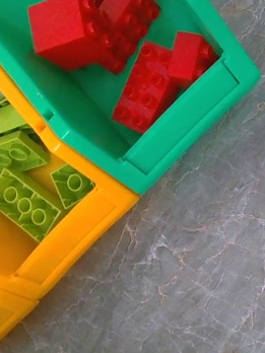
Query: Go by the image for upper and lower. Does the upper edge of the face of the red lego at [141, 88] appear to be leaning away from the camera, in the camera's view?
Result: Yep.
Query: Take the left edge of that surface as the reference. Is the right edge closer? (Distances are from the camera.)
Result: Yep.
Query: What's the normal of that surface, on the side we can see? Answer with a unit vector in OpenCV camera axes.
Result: x=-0.49, y=-0.11, z=-0.86
